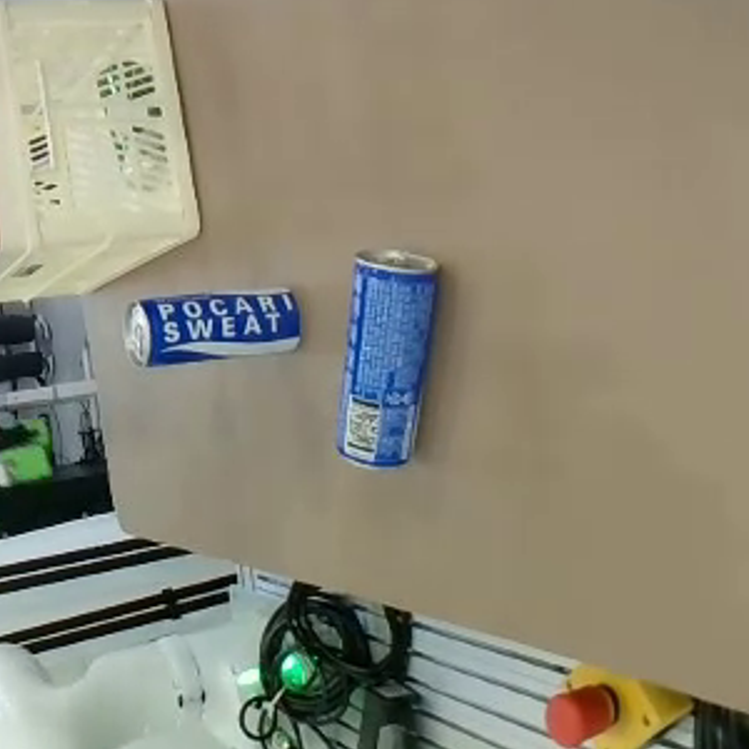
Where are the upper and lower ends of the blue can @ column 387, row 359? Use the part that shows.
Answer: column 402, row 250 and column 371, row 467
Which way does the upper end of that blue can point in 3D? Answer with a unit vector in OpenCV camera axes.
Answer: (0.14, -0.94, -0.32)
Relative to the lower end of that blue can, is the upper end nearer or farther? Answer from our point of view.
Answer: Nearer
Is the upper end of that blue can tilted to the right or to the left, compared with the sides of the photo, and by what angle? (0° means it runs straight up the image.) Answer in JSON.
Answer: {"direction": "right", "degrees": 8}
